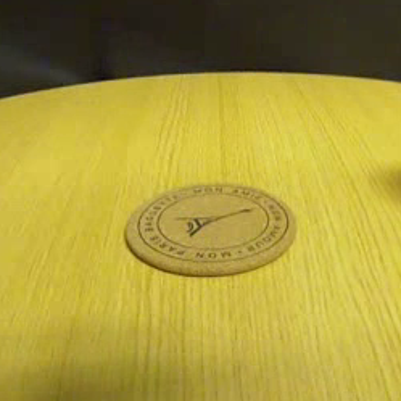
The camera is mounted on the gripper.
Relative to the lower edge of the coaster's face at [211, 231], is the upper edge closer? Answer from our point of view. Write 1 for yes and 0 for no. 0
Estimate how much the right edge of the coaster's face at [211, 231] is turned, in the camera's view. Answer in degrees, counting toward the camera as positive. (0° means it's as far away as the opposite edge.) 3
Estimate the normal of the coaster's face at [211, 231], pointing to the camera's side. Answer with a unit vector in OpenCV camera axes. (-0.05, -0.87, -0.50)
